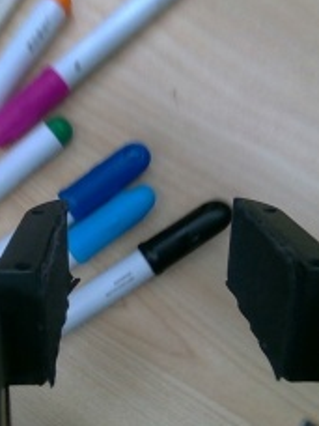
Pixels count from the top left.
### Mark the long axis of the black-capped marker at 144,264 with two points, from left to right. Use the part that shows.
57,321 and 229,207

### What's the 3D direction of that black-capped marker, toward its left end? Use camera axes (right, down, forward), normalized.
[-0.83, 0.55, -0.10]

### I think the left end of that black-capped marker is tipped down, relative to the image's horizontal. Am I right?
yes

